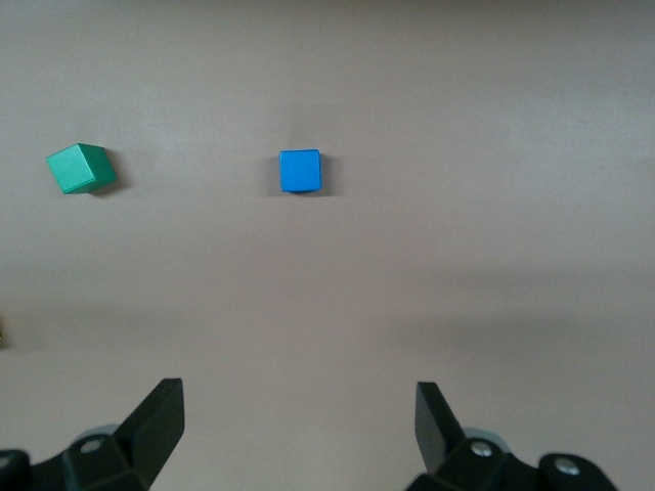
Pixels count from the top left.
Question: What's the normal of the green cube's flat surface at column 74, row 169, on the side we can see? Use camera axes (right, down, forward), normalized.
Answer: (-0.07, 0.15, -0.99)

